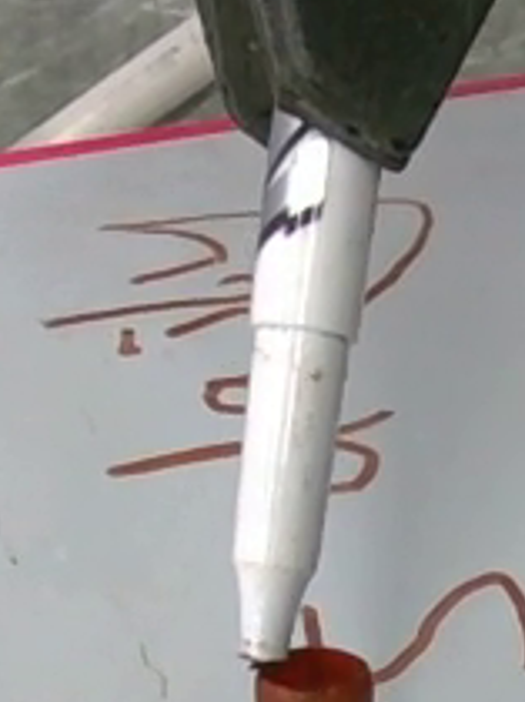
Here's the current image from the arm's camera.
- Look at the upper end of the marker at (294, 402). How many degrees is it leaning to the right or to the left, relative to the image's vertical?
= 7° to the right
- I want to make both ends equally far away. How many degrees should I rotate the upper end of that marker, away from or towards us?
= 0°
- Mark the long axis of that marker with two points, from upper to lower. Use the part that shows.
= (329, 119) and (261, 664)
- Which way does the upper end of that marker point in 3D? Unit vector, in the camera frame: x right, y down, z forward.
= (0.13, -0.99, 0.03)
